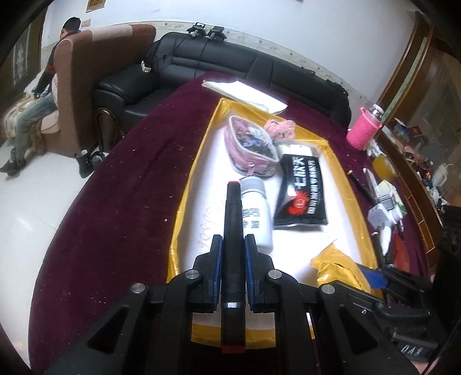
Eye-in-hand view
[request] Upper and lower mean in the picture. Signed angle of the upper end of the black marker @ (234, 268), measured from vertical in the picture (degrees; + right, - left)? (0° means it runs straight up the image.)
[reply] 0
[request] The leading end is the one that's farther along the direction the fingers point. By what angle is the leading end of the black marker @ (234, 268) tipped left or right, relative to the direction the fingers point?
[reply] 1° right
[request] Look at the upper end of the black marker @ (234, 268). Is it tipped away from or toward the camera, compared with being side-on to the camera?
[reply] Away from the camera
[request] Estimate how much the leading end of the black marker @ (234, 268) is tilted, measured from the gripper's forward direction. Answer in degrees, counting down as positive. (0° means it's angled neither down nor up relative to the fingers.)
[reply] -28
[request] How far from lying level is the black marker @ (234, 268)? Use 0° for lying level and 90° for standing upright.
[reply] 8°
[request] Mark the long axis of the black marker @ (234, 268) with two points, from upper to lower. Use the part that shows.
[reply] (234, 181) and (233, 353)
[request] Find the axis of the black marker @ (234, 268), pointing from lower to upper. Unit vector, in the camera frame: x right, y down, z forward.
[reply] [0.02, -0.65, 0.76]
